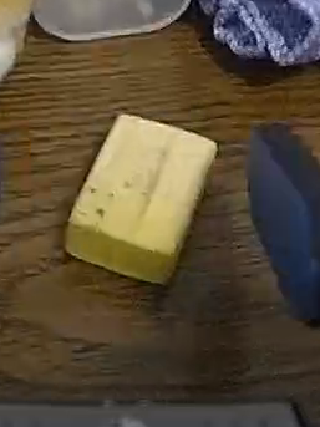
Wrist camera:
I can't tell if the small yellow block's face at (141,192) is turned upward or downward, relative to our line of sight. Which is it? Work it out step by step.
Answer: Normal (right, down, forward): x=0.10, y=-0.56, z=-0.82
Result: up
